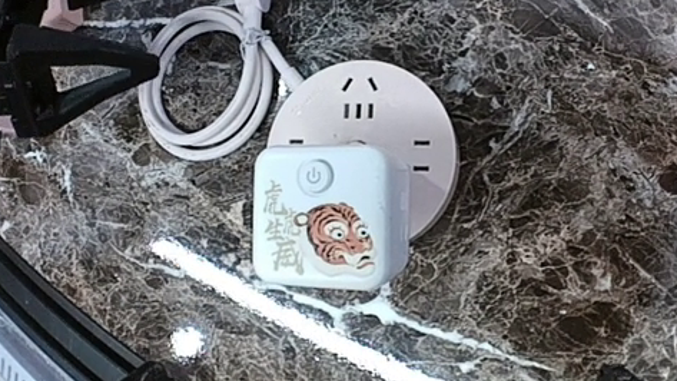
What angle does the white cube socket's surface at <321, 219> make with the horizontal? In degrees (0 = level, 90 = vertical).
1 deg
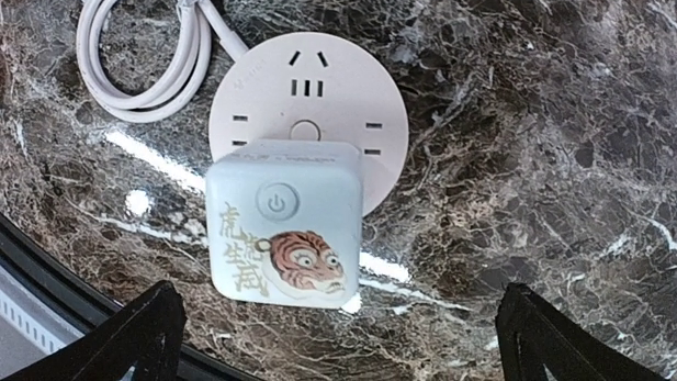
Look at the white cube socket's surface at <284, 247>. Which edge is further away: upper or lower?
Lower
